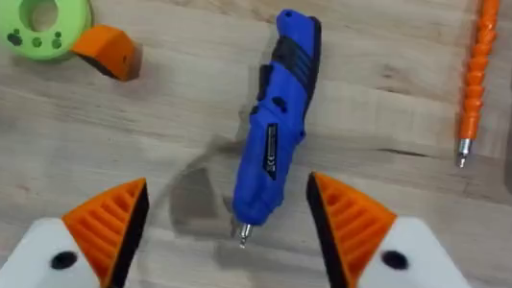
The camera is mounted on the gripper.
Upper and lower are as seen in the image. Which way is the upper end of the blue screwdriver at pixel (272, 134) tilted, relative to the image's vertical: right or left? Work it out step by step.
Ends: upper (306, 13); lower (240, 246)
Result: right
